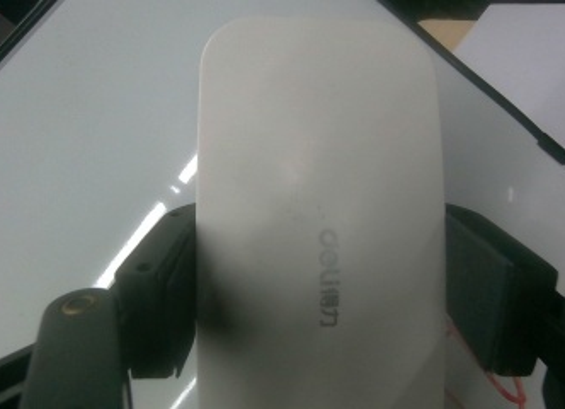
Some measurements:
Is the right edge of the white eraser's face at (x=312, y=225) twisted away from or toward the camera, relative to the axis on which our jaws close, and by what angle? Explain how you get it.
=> Normal (right, down, forward): (0.06, -0.08, -1.00)
Line between the fingertips: (1.00, 0.00, 0.00)
Result: 3 degrees away from the camera
